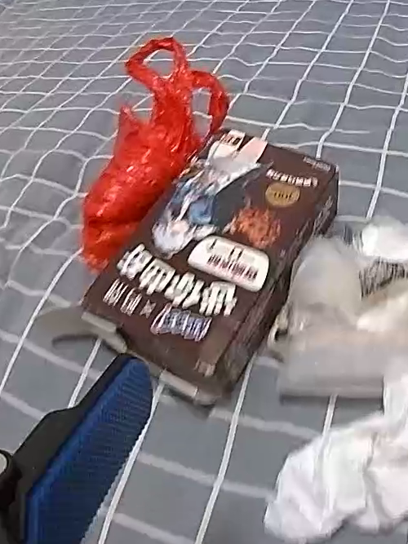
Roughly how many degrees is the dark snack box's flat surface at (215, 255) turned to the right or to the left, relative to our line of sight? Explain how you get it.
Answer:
Normal (right, down, forward): [-0.22, -0.55, -0.81]
Result: Left by 14 deg.
